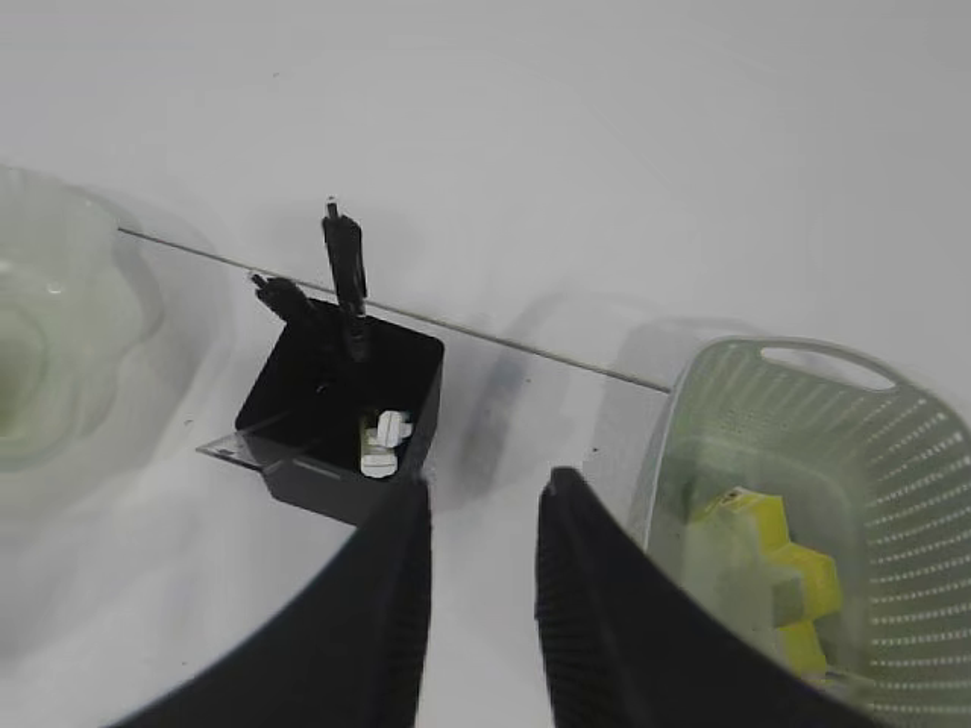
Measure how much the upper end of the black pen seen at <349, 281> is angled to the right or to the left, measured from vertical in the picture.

To the left by 9 degrees.

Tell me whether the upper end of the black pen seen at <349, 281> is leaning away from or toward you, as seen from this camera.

Toward me.

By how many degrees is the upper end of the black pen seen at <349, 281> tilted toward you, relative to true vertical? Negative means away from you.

-17

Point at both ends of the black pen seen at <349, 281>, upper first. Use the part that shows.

<336, 197> and <361, 362>

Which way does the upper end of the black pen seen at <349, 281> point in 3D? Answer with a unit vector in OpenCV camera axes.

x=0.01, y=-0.69, z=-0.73

